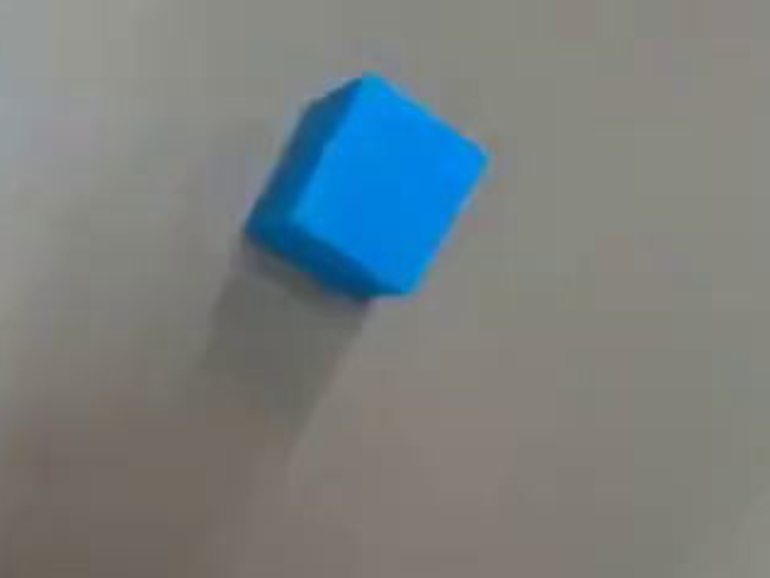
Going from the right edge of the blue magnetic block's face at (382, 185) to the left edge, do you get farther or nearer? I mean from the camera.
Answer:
Nearer.
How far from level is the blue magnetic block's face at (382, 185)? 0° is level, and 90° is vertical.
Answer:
1°.
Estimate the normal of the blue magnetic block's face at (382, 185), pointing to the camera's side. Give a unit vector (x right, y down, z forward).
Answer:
[0.43, -0.03, -0.90]
